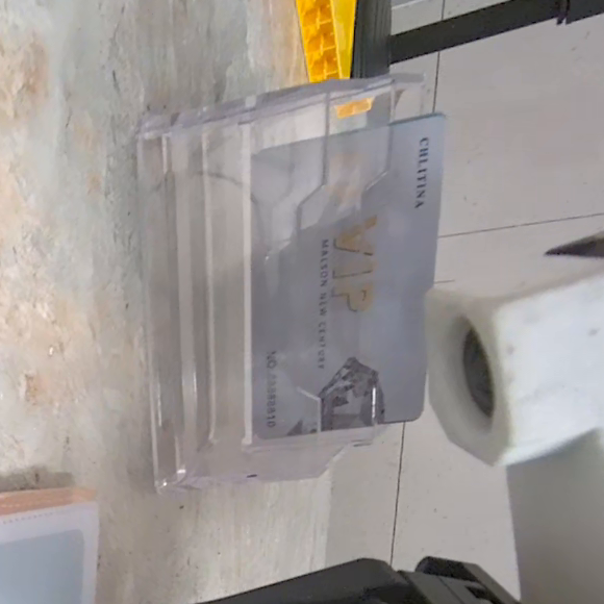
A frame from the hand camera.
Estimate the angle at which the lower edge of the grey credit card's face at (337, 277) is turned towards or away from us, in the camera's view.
3° away from us
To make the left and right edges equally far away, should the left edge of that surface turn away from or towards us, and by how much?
turn it 22° away from us
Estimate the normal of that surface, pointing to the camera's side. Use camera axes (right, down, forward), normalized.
(0.33, 0.07, -0.94)
